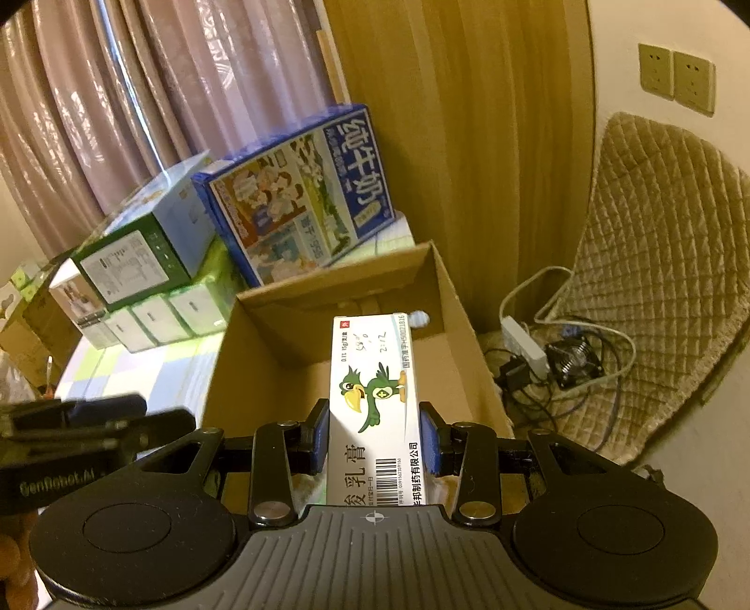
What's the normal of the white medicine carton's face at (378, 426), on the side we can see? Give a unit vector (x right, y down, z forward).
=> (-0.06, -0.67, -0.74)
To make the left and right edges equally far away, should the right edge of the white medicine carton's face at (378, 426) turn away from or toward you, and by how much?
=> Turn it 3° away from me
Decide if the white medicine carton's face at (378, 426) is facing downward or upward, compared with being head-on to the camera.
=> Up
